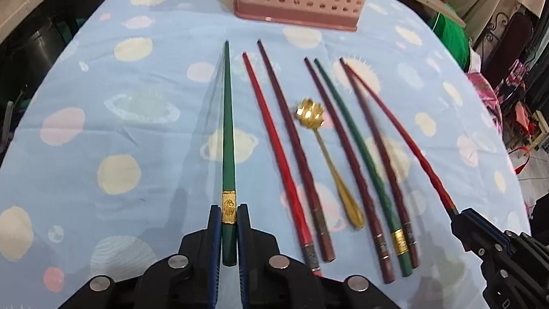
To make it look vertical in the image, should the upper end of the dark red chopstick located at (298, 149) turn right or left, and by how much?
turn it right by 18°
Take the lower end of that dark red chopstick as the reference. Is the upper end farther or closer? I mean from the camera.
farther
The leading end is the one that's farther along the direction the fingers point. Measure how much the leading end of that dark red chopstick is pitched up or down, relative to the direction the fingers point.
up by 43°
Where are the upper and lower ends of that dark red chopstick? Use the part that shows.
(258, 40) and (329, 261)
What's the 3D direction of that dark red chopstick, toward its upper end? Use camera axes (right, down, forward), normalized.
(-0.23, -0.86, 0.46)
